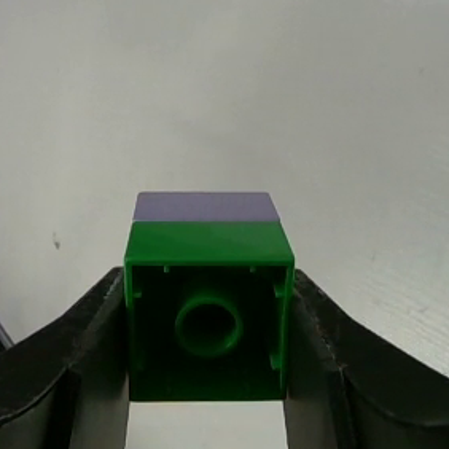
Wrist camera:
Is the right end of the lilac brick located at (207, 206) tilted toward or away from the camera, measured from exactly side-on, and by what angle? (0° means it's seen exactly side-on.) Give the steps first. Ends: right (279, 206); left (134, 206)
Axis, left to right (right, down, forward): [0.99, -0.01, 0.15]
Result: away from the camera by 7°
